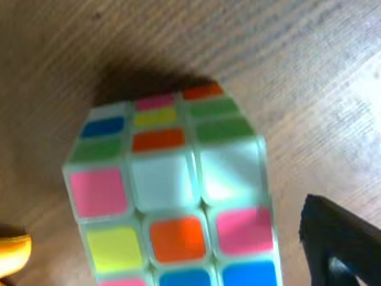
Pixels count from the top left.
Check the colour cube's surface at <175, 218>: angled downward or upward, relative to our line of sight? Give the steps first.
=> Normal (right, down, forward): [0.11, 0.40, -0.91]
Result: Downward.
